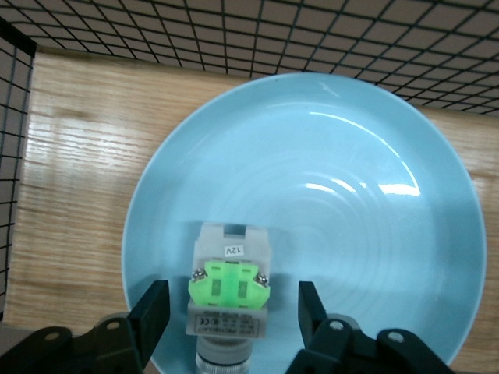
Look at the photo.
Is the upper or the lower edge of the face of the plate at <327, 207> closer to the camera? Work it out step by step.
Normal (right, down, forward): [0.05, 0.09, -0.99]
Result: The upper edge

